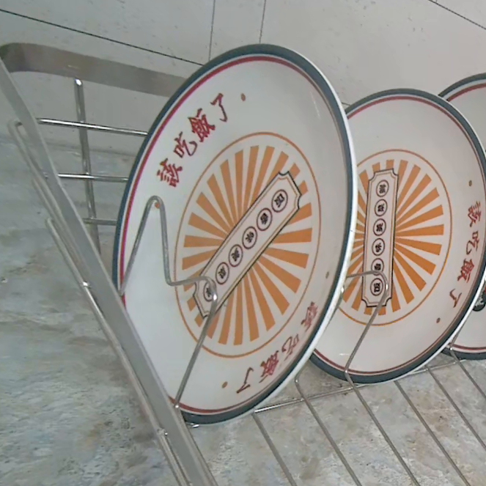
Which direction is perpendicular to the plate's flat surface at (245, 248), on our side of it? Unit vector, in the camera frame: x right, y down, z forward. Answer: (-0.80, -0.24, -0.54)
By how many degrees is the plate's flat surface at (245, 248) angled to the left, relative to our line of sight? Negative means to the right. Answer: 56
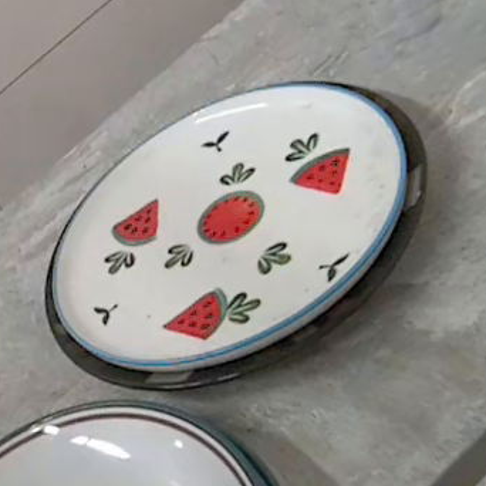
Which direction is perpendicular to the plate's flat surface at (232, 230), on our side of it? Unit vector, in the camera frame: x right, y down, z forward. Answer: (-0.37, -0.69, -0.63)
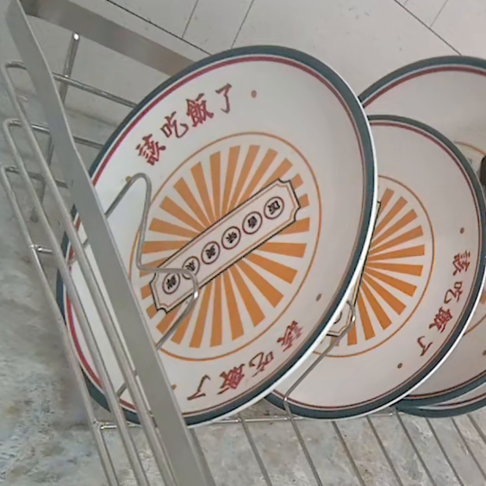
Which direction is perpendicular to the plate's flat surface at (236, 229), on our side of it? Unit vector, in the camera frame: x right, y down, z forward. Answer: (-0.62, -0.41, -0.67)
